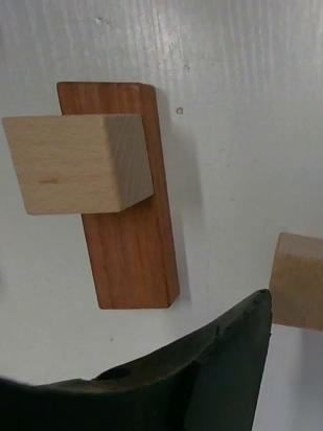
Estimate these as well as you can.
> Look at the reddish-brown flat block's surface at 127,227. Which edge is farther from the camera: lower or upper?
The lower edge
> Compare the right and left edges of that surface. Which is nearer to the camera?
The right edge
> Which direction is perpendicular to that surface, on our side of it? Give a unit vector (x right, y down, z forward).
(-0.32, 0.24, -0.92)
